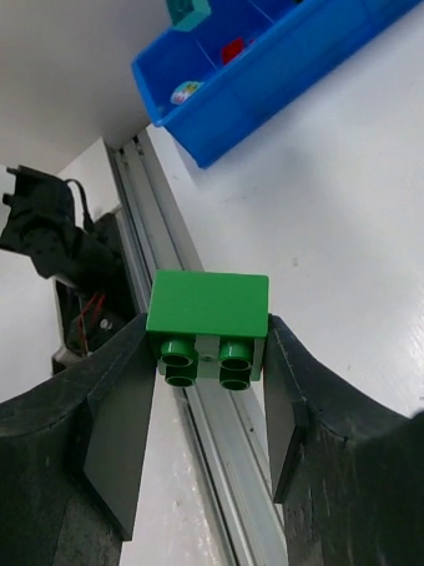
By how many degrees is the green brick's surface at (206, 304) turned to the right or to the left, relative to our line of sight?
3 degrees left.
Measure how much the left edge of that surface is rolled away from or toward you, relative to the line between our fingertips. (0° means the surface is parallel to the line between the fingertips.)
1 degree away.
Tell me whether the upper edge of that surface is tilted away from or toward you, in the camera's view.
Away.
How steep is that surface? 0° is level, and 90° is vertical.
33 degrees.
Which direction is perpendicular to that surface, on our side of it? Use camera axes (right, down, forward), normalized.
[-0.05, -0.40, -0.92]
